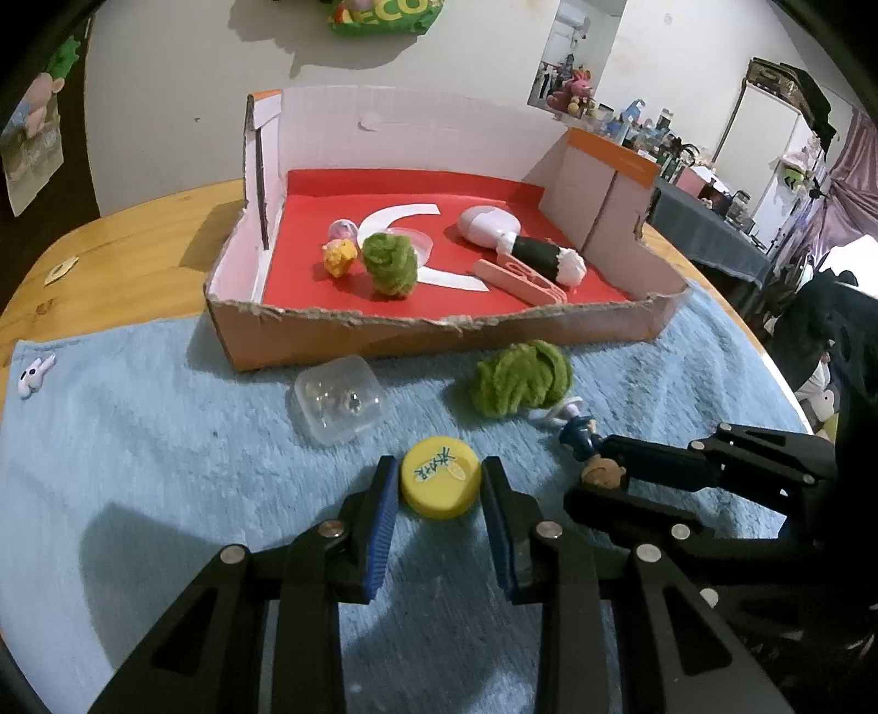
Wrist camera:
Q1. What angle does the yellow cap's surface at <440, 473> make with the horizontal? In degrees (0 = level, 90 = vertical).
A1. 7 deg

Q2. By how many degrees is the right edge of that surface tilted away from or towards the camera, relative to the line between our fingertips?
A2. Away by 3 deg

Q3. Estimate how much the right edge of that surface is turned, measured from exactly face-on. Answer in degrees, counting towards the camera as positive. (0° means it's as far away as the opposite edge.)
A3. -5

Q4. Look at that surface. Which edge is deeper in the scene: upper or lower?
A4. Upper

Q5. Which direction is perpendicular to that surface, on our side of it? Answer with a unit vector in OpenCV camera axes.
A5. (0.07, -0.60, -0.80)

